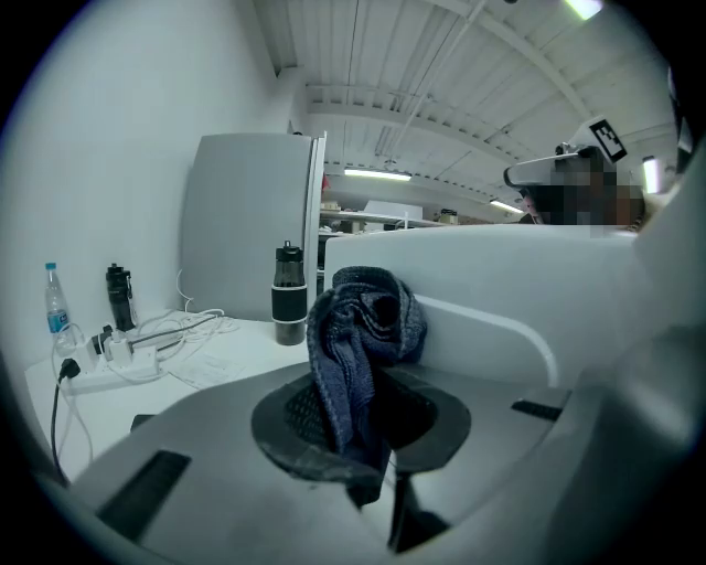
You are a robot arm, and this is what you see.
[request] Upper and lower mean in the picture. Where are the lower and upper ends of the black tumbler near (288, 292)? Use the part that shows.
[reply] (291, 345) and (289, 241)
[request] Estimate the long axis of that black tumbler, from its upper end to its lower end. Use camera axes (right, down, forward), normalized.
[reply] x=-0.01, y=1.00, z=0.08
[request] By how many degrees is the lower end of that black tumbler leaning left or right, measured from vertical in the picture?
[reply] right by 1°
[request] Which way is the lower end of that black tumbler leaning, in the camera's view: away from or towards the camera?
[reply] away from the camera
